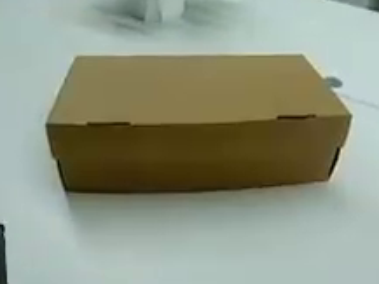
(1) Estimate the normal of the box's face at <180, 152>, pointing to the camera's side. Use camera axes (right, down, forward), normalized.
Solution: x=0.07, y=0.63, z=-0.77
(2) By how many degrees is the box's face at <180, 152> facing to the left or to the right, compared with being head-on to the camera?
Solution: Right by 4°
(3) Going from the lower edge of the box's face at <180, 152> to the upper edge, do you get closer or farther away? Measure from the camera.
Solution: Closer
